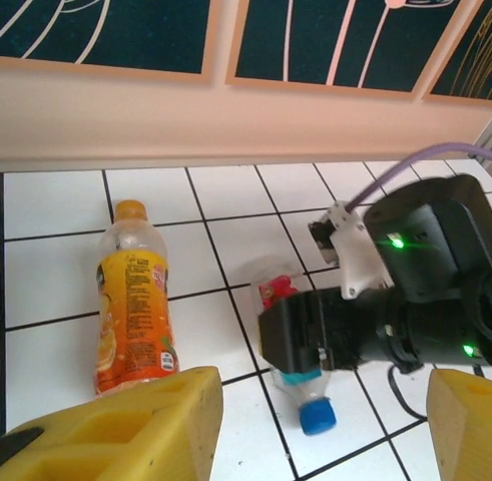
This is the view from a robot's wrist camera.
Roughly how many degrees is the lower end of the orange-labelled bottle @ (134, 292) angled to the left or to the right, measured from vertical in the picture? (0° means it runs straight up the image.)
1° right
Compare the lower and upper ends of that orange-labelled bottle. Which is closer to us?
Lower
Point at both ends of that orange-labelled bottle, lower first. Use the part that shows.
(136, 389) and (132, 199)
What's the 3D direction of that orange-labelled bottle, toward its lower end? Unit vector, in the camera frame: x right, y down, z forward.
x=0.17, y=0.76, z=-0.62
